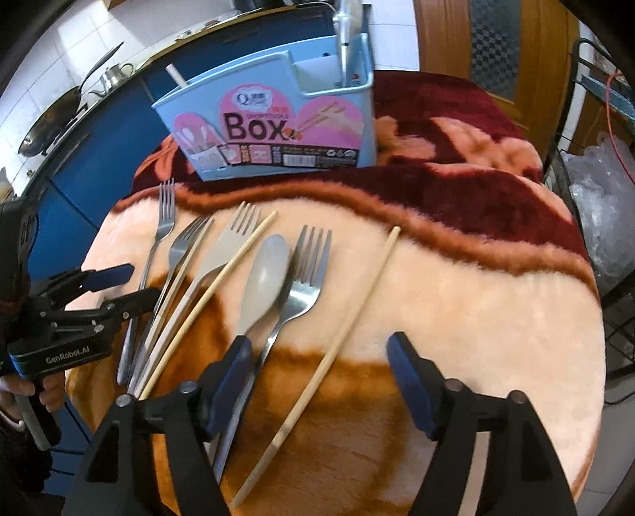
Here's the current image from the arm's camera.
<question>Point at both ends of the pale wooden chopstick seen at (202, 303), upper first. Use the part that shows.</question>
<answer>(276, 211) and (140, 400)</answer>
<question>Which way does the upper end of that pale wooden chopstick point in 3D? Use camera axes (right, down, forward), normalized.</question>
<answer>[0.55, -0.76, 0.36]</answer>
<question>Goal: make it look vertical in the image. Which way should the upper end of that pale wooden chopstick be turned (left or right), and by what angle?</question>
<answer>turn it left by 36°</answer>
